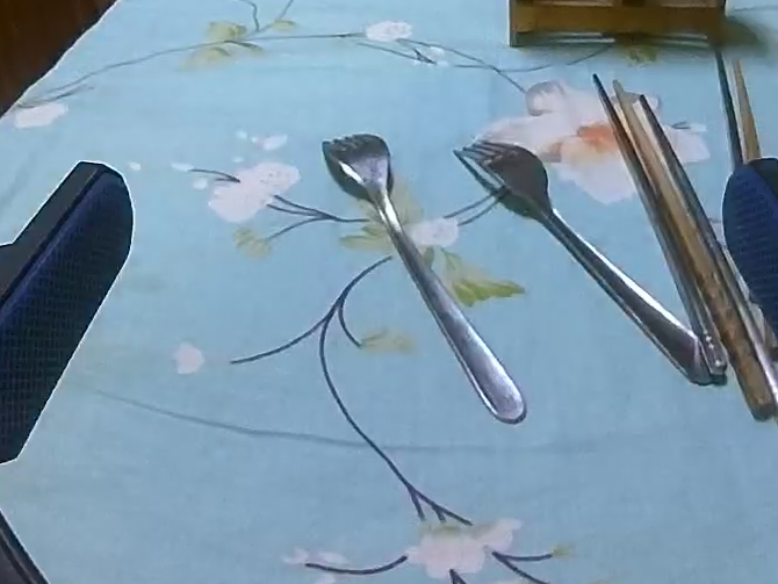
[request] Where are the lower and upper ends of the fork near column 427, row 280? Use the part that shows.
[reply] column 517, row 422 and column 341, row 132
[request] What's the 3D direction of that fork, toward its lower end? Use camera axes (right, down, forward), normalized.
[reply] [0.35, 0.69, -0.64]
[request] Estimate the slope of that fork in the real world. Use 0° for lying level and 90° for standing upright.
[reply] 1°.
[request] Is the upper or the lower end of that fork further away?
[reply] The upper end.
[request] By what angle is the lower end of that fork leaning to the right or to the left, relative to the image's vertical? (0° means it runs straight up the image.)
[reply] 31° to the right.
